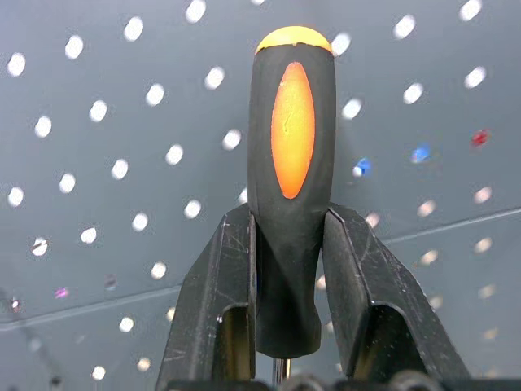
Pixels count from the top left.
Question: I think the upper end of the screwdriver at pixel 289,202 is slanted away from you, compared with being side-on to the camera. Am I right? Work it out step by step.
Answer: Ends: upper 294,26; lower 283,382
Axis, lower to upper (right, down, forward): (0.02, -0.99, -0.16)
Result: No

